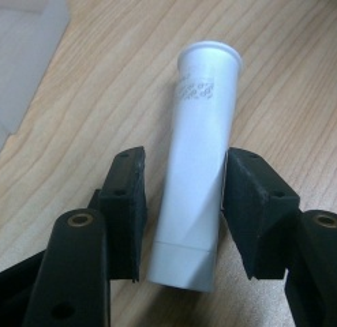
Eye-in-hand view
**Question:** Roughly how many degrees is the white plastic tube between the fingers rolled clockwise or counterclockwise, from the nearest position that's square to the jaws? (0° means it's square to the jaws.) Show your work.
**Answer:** Ends: upper (211, 41); lower (182, 288)
Axis, lower to upper (right, down, forward): (0.14, -0.96, 0.25)
Fingers: (-0.03, -0.30, 0.95)
Result: Clockwise by 10°

